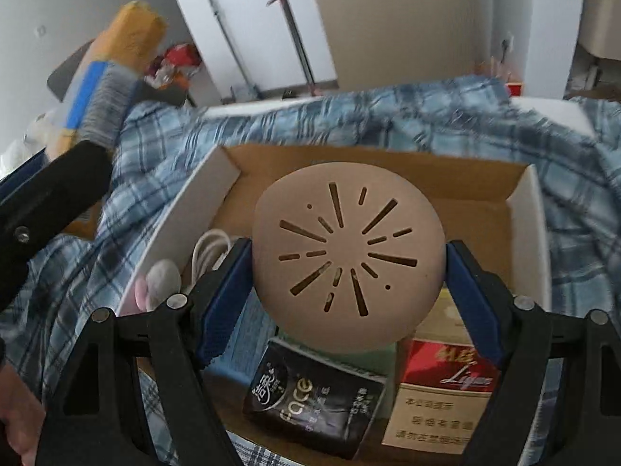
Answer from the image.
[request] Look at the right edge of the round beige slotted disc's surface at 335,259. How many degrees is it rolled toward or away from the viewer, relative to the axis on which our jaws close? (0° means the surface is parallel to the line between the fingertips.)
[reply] Toward by 1 degree
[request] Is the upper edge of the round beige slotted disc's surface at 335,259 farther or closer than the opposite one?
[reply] Farther
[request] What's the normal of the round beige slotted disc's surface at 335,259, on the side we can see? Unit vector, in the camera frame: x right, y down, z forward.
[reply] [-0.12, -0.35, -0.93]
